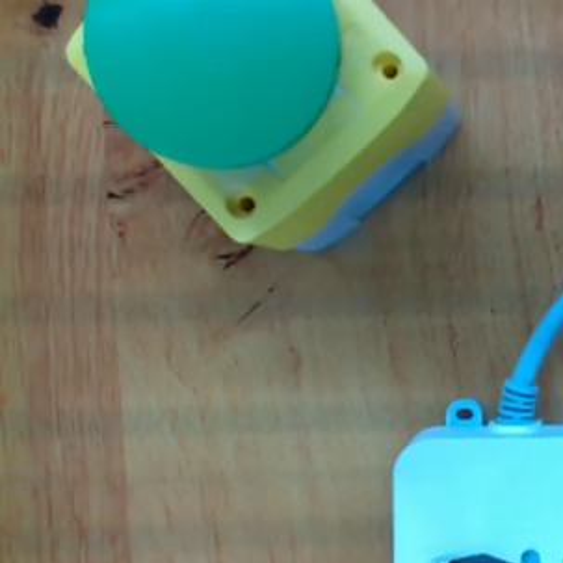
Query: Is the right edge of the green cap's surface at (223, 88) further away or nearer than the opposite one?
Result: nearer
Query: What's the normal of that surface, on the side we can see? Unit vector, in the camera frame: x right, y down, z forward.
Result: (-0.31, 0.05, -0.95)
